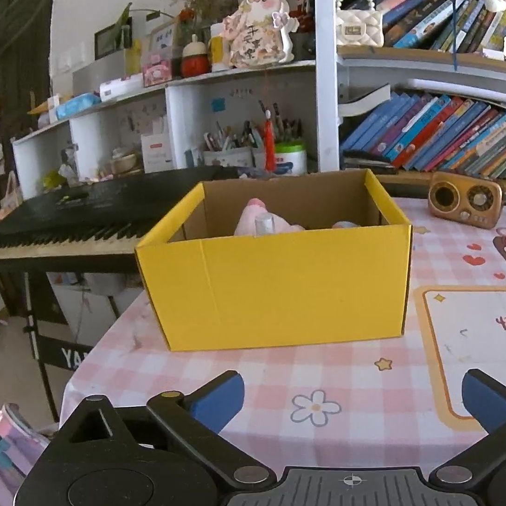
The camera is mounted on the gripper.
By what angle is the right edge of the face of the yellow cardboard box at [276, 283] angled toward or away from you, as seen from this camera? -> toward me by 4 degrees
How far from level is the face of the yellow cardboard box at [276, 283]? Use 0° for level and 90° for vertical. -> 90 degrees
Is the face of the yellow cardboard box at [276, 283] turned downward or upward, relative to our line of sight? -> downward
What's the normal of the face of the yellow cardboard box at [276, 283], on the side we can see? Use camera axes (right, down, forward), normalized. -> (-0.12, 0.45, -0.88)
